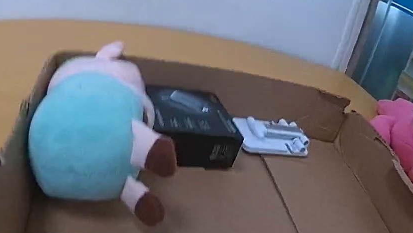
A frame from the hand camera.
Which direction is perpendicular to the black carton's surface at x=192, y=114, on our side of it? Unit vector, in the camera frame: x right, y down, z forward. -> [0.28, -0.84, -0.46]
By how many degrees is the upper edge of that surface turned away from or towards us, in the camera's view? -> Away from us by 61 deg.
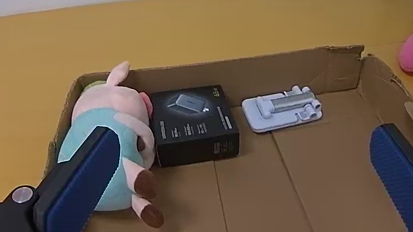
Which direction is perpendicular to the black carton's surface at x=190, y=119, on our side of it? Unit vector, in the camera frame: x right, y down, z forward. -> [-0.03, -0.74, -0.68]
